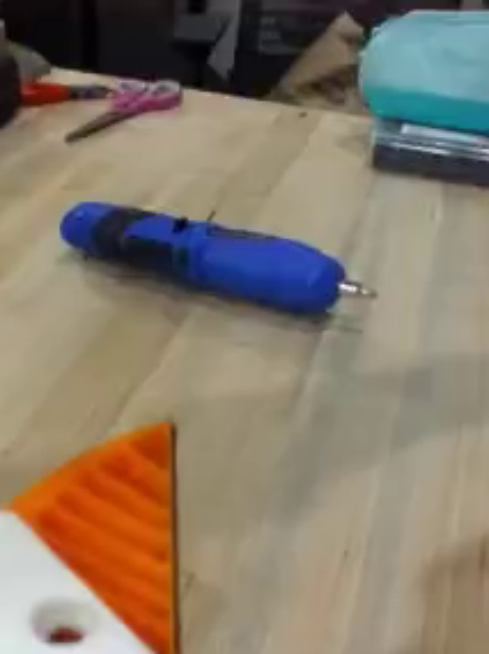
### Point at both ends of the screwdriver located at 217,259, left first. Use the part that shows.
61,220 and 374,299

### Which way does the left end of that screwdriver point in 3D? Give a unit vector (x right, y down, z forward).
[-0.92, -0.26, 0.30]

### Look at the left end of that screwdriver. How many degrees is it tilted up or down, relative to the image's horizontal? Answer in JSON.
{"direction": "up", "degrees": 14}

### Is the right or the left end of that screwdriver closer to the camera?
Right.

